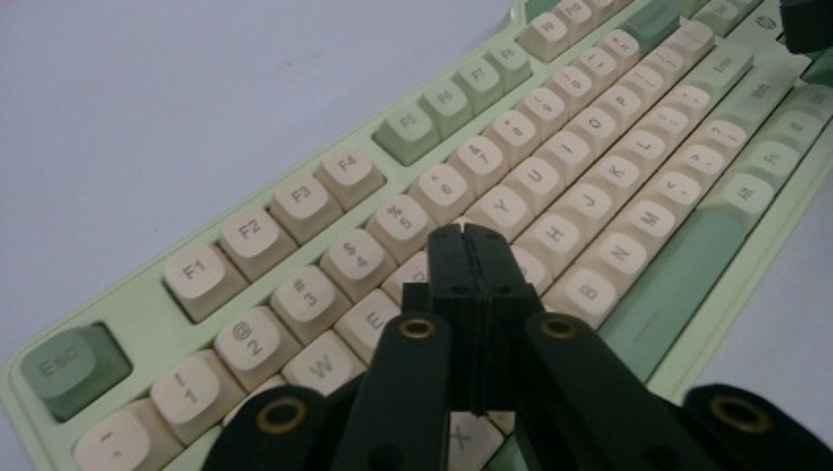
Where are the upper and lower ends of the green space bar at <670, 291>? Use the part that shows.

<729, 215> and <615, 361>

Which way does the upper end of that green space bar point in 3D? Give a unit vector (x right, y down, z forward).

(0.72, -0.57, 0.39)

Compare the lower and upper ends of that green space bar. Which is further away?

upper

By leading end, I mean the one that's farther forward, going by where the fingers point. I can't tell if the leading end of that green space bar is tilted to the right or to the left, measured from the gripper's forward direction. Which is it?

right

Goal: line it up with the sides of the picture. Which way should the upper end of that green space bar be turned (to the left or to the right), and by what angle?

turn it 38° left

